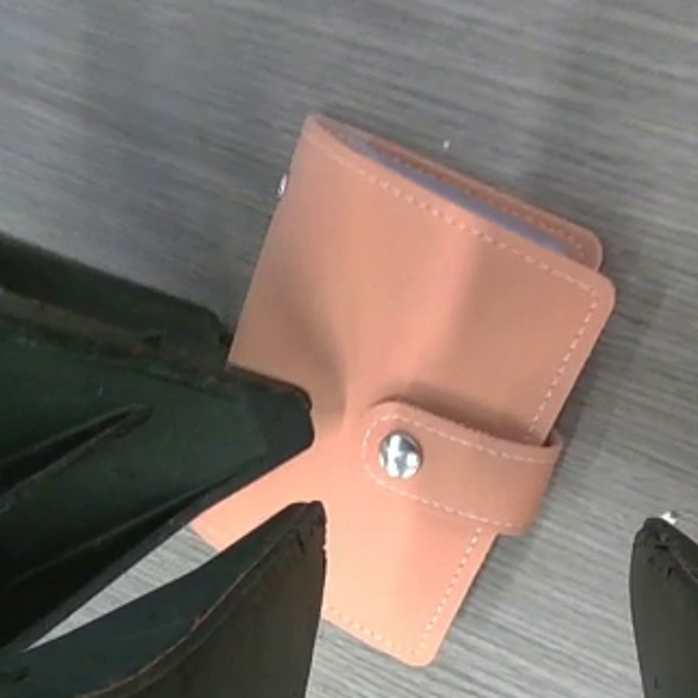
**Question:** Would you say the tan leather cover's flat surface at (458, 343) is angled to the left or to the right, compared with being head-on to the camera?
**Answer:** to the left

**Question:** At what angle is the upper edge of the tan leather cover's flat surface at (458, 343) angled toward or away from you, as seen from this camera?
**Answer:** toward me by 13°

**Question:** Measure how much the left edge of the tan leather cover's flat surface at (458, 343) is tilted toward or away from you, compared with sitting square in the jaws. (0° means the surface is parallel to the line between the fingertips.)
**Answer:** away from me by 12°

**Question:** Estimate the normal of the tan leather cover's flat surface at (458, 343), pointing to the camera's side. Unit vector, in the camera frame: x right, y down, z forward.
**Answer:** x=-0.36, y=0.23, z=-0.91

